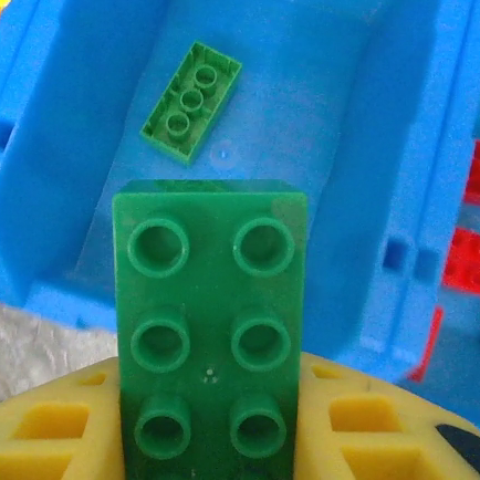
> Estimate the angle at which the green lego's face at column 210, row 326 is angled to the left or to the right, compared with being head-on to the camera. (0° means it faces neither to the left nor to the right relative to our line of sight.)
1 deg right
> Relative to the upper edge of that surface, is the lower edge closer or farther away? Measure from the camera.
farther away
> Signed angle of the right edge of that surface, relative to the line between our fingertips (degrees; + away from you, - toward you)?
0
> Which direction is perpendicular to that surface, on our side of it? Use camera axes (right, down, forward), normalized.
x=0.09, y=0.18, z=-0.98
